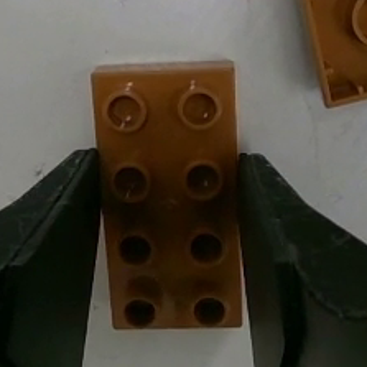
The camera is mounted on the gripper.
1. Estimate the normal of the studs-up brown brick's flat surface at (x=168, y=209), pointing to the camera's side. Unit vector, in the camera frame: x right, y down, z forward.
x=-0.05, y=0.35, z=-0.94
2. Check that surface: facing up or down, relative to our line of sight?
down
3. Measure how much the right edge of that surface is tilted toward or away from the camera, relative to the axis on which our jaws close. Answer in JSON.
{"direction": "toward", "degrees": 2}
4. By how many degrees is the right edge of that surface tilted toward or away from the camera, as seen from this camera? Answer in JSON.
{"direction": "toward", "degrees": 5}
